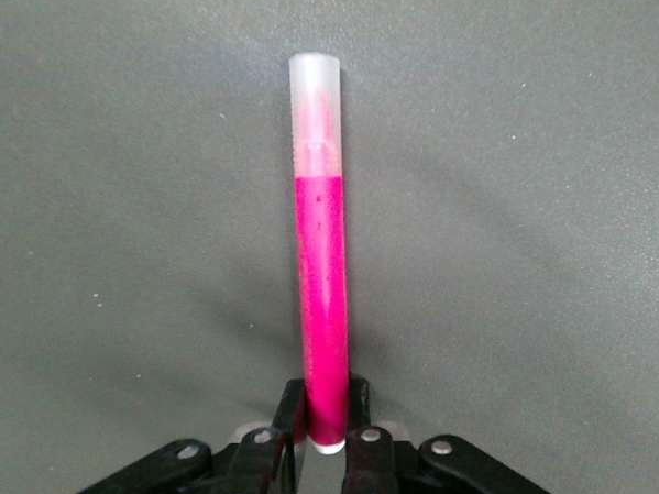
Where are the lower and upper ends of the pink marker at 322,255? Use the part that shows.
330,454 and 315,53
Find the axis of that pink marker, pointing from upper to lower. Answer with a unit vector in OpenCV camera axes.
x=0.03, y=0.99, z=0.17
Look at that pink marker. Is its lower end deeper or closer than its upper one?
deeper
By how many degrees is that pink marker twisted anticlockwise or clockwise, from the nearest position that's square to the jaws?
0°
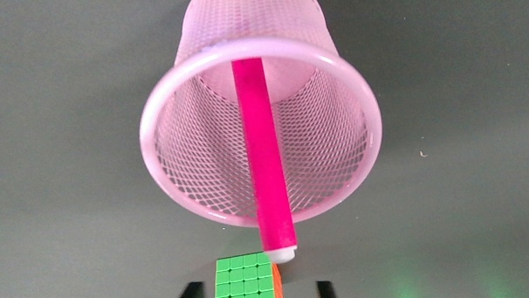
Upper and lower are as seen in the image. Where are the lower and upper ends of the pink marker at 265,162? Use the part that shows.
282,262 and 248,58
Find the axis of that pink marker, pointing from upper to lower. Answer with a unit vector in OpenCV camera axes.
x=0.15, y=0.93, z=-0.33
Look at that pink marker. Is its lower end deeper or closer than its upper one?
closer
